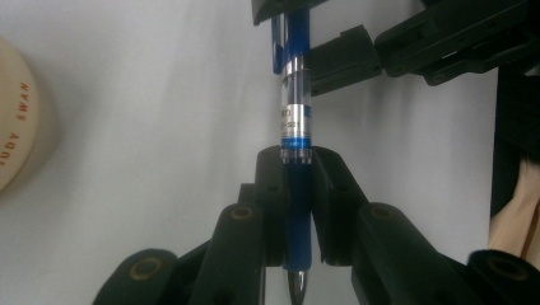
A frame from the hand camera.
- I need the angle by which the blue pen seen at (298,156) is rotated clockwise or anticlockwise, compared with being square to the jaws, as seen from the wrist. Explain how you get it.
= Ends: upper (294,10); lower (301,304)
Axis, lower to upper (right, down, forward): (-0.02, -1.00, 0.06)
Fingers: (0.00, -0.30, 0.95)
Result: Anticlockwise by 1 degree.
